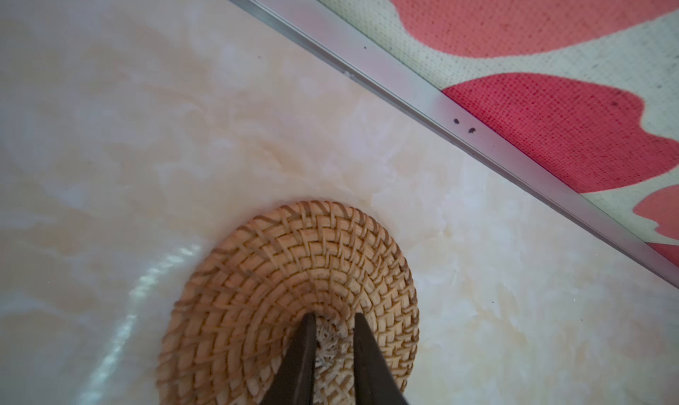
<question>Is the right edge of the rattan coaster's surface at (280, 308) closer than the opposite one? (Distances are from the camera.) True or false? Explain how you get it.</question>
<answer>Normal (right, down, forward): x=0.39, y=0.00, z=-0.92
Result: false</answer>
